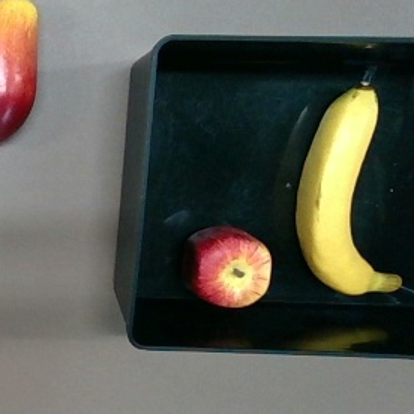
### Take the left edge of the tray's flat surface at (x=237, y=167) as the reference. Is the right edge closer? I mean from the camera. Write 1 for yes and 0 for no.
0

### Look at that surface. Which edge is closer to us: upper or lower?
The upper edge

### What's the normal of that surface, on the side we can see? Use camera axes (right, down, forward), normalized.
(0.36, 0.19, -0.91)

